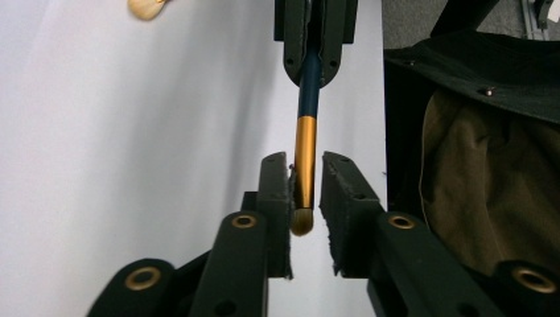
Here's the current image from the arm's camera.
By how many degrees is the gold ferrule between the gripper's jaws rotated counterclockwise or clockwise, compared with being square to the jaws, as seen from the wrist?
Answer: 4° CW.
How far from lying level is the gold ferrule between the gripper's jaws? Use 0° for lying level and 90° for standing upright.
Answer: 8°.
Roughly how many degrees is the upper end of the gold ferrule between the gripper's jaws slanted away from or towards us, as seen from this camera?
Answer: 5° away.
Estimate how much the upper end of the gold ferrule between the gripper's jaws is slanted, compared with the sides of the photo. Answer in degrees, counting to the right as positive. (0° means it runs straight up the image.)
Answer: 4
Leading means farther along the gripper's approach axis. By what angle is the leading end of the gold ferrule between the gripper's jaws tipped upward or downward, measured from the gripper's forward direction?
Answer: 67° up.
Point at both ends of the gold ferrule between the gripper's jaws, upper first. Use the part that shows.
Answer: (308, 116) and (303, 208)
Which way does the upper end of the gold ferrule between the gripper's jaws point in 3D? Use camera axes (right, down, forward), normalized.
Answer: [0.07, -0.99, 0.10]
